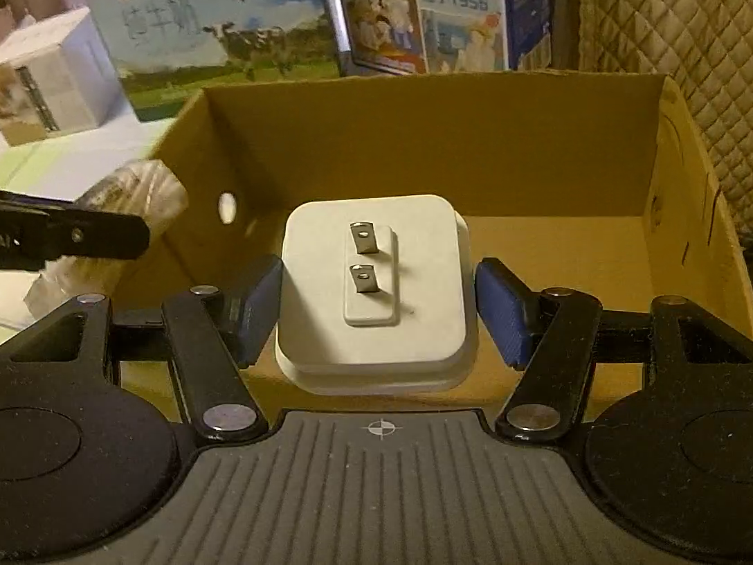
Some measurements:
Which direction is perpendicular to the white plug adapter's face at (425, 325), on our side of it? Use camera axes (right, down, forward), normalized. (-0.06, -0.42, -0.90)
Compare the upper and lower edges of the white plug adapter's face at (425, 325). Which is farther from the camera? upper
